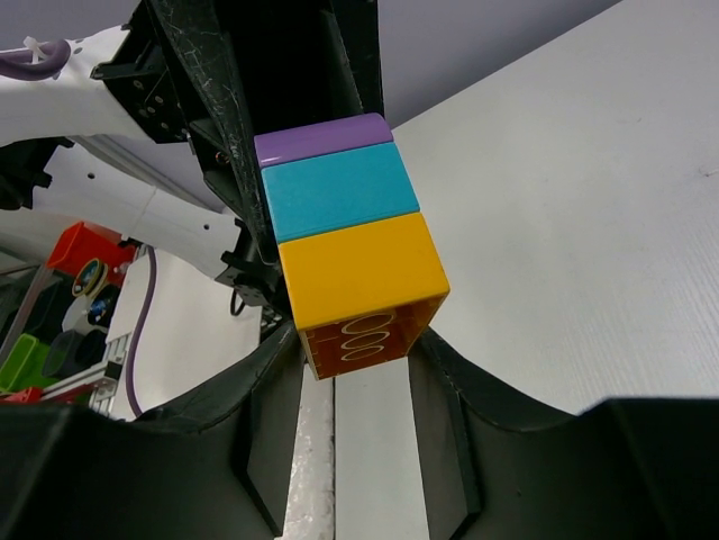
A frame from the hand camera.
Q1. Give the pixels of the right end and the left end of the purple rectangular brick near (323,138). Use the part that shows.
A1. (390,124) and (257,152)

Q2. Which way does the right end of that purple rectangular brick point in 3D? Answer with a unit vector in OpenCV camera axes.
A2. [0.96, -0.24, 0.12]

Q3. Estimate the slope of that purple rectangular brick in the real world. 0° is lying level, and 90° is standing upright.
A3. 31 deg

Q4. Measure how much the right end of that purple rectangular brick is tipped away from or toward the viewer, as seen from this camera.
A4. 6 deg away

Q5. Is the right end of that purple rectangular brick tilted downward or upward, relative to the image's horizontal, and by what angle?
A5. 12 deg up

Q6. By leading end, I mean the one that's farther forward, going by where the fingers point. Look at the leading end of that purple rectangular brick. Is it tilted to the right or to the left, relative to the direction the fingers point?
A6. right

